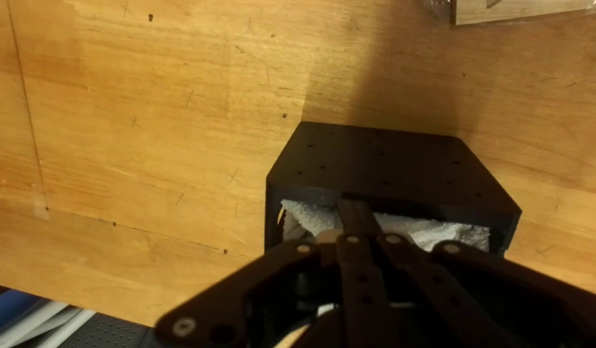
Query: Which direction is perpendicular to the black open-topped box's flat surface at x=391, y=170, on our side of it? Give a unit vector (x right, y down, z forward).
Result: (0.06, -0.91, -0.41)
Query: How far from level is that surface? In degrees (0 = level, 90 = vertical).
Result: 89°
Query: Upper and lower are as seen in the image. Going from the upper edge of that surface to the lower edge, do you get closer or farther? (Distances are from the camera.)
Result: Closer
